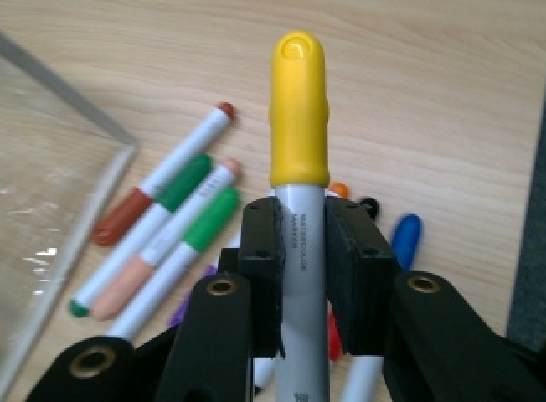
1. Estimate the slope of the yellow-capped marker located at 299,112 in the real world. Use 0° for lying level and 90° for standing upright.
13°
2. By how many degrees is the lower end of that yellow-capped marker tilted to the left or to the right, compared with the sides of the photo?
1° right
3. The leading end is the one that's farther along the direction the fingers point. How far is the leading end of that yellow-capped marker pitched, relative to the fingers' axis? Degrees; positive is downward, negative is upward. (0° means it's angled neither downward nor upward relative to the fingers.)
-65
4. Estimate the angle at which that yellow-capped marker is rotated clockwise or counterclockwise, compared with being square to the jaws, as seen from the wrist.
0°
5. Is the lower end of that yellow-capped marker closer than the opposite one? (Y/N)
Y
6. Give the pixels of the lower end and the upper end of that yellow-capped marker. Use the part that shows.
299,187 and 298,30
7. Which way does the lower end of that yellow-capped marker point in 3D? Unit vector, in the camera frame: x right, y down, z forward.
(0.00, 0.99, -0.13)
